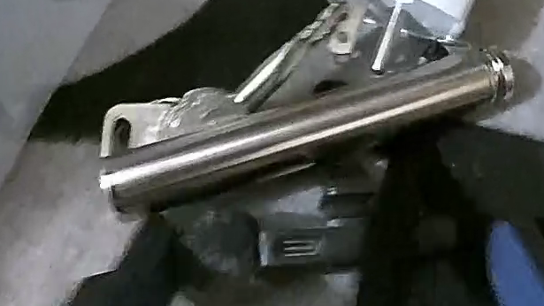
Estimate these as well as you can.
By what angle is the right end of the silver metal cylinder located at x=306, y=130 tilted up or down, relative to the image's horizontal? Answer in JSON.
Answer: {"direction": "up", "degrees": 17}
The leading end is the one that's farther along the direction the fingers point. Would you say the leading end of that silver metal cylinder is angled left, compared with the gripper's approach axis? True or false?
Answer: false
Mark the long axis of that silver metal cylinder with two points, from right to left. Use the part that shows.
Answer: x=510, y=65 and x=101, y=191
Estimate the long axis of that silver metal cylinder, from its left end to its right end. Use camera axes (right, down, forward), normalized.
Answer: (0.95, -0.29, 0.05)
